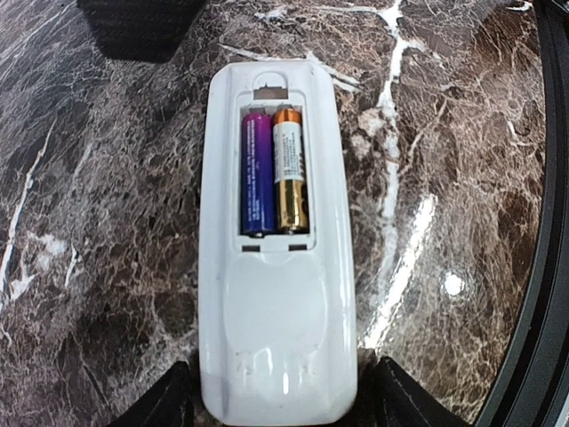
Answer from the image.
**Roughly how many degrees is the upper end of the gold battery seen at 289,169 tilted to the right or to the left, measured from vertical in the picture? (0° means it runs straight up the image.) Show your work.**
Ends: upper 285,106; lower 293,233
Result: 4 degrees to the left

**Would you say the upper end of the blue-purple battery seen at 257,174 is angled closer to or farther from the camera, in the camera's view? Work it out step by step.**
Ends: upper 257,112; lower 257,237
Axis, lower to upper (right, down, forward): x=-0.03, y=-0.96, z=0.27
Result: Farther from the camera

